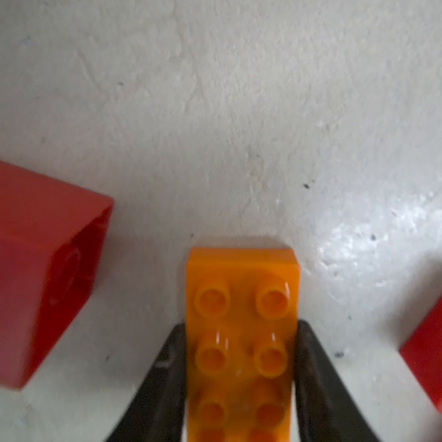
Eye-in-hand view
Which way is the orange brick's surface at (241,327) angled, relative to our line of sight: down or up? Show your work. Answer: Normal (right, down, forward): [-0.01, 0.26, -0.97]
Result: down
